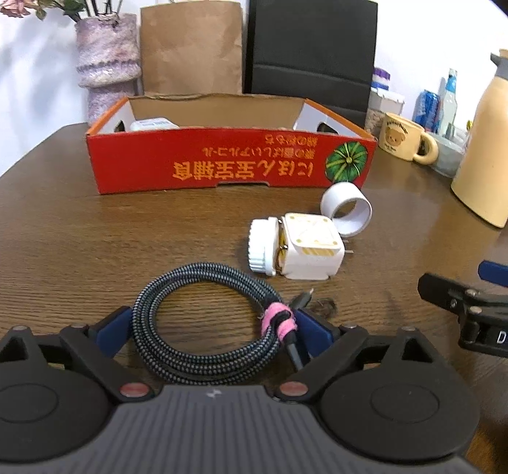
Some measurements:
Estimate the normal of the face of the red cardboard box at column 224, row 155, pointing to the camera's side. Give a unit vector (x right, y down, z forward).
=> x=0.21, y=0.68, z=-0.71
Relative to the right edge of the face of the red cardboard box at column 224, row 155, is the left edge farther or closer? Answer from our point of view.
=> Closer.
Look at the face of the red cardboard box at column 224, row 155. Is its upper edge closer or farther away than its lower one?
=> Closer.
